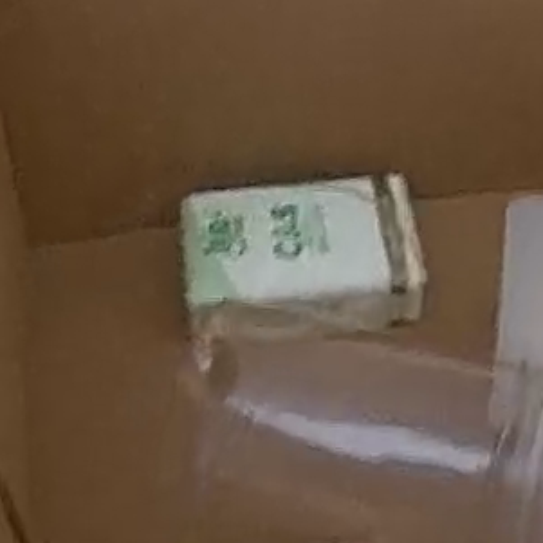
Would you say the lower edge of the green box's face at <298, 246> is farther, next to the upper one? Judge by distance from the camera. no
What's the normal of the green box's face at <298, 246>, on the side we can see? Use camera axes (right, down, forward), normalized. (-0.04, -0.71, -0.70)
